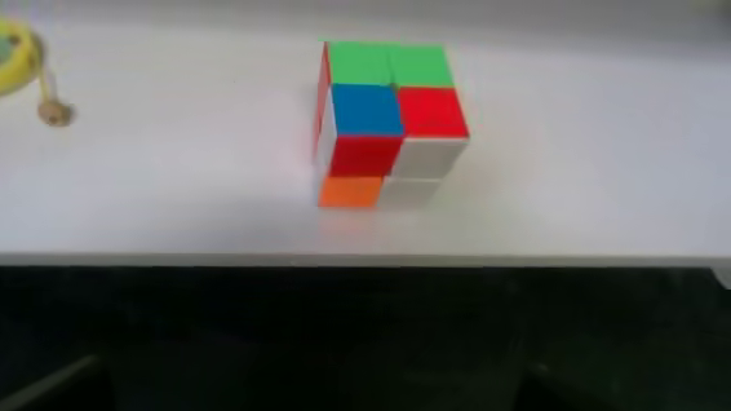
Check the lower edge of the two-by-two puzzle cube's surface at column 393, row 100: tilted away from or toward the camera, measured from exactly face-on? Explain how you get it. Normal (right, down, forward): (0.23, -0.51, -0.83)
Result: toward the camera
